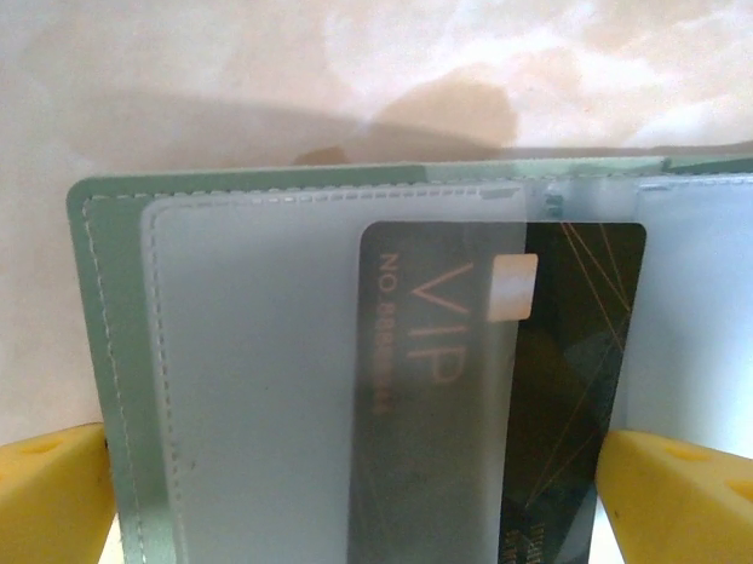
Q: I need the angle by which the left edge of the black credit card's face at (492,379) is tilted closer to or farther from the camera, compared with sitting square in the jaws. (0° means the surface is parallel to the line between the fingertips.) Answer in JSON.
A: {"direction": "closer", "degrees": 3}
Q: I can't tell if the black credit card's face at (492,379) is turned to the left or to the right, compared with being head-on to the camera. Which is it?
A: right
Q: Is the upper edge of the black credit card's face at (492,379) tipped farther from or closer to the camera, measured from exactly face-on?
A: closer
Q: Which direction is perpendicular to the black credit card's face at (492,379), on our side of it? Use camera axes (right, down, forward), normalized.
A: x=0.08, y=0.20, z=-0.98
